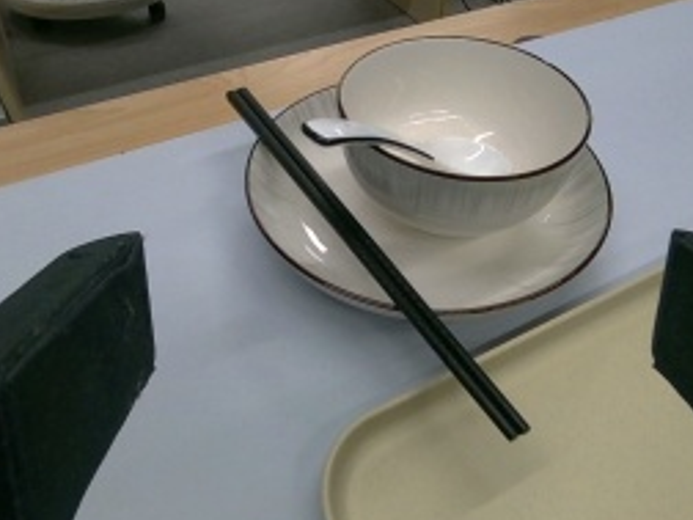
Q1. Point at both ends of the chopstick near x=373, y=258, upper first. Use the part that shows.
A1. x=233, y=89 and x=520, y=436

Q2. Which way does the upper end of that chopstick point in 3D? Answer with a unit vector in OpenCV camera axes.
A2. [-0.52, -0.66, 0.54]

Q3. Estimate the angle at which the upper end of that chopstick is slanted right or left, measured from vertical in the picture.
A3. Left by 40°.

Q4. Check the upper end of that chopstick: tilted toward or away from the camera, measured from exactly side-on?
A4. Away from the camera.

